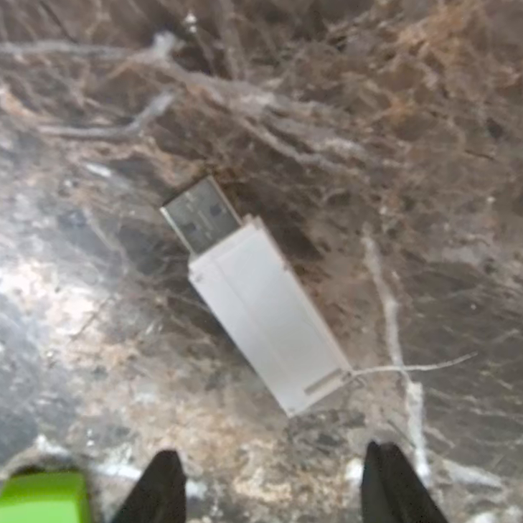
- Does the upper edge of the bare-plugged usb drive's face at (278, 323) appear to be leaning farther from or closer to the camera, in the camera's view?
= Closer.
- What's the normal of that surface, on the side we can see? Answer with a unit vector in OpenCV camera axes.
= x=0.07, y=0.40, z=-0.91
